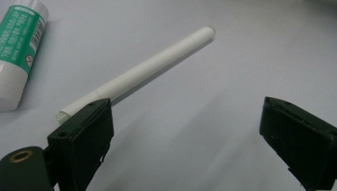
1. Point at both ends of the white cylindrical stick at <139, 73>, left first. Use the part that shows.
<57, 119> and <215, 30>
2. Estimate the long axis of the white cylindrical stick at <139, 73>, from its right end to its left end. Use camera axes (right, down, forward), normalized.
x=-0.77, y=0.52, z=-0.37
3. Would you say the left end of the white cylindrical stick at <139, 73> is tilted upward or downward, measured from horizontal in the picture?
Down.
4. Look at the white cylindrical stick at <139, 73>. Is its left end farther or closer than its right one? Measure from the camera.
Closer.
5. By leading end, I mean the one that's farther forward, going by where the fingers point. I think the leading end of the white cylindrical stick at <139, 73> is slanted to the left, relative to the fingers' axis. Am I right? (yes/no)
No.
